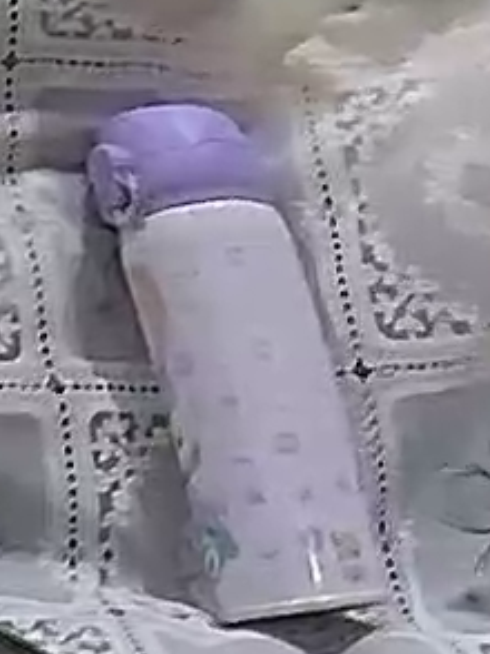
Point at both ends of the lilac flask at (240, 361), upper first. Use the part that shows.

(150, 106) and (312, 623)

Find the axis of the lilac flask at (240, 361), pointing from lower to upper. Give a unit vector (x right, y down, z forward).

x=-0.24, y=-0.95, z=0.20

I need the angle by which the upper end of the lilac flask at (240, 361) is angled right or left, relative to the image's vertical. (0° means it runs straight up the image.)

17 degrees left

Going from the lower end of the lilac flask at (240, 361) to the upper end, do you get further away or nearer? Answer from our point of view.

further away

